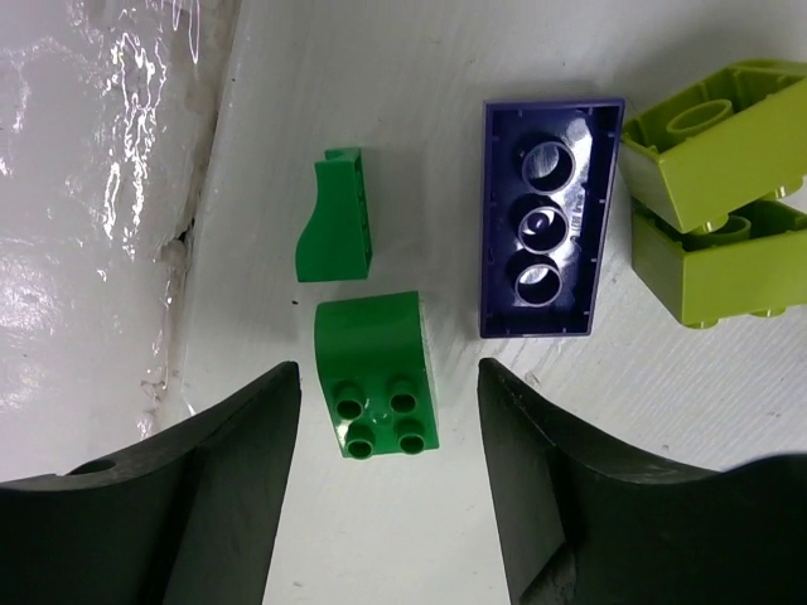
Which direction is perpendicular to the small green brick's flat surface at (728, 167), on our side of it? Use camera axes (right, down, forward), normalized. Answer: (-0.03, 0.47, -0.88)
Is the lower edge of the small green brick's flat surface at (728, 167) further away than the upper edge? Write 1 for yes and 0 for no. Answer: 1
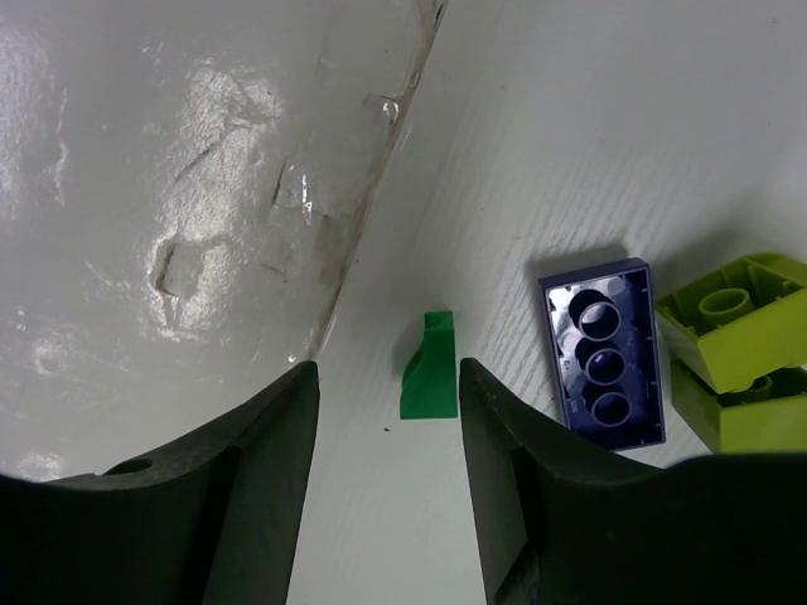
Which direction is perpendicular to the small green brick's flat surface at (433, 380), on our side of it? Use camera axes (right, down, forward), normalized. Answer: (-0.02, 0.24, -0.97)
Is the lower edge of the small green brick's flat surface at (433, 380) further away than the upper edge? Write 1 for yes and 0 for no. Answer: 1
